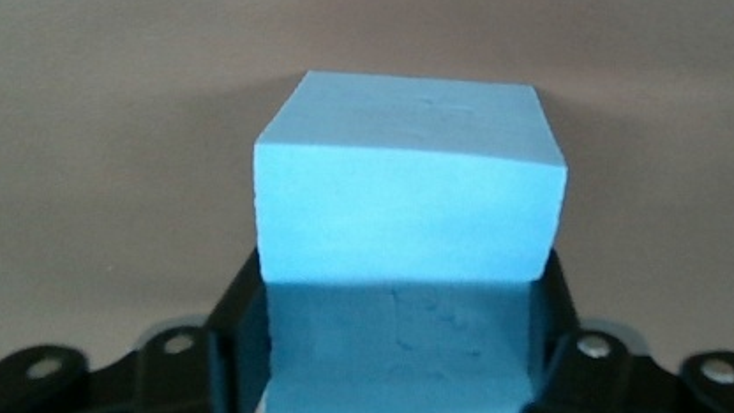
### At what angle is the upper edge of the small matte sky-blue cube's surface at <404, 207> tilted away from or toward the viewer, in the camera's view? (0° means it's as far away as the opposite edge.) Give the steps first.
Normal (right, down, forward): [-0.08, 0.46, -0.89]
Result: 27° toward the viewer

